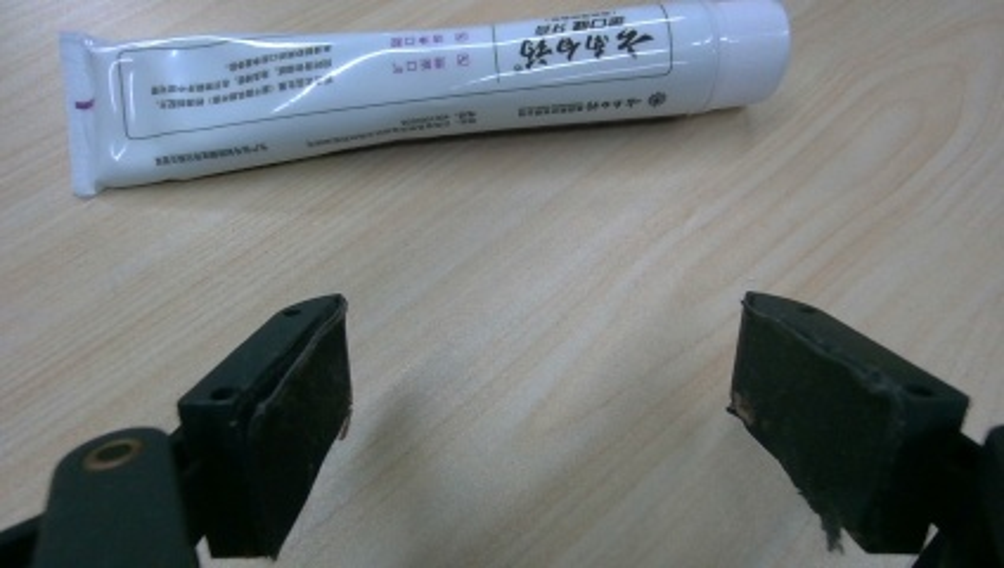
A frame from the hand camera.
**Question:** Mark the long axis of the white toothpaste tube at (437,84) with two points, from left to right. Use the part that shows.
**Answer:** (47,126) and (788,49)

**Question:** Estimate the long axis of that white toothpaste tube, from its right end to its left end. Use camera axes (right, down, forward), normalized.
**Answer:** [-1.00, 0.08, 0.05]

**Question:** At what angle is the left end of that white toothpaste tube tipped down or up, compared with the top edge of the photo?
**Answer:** 6° down

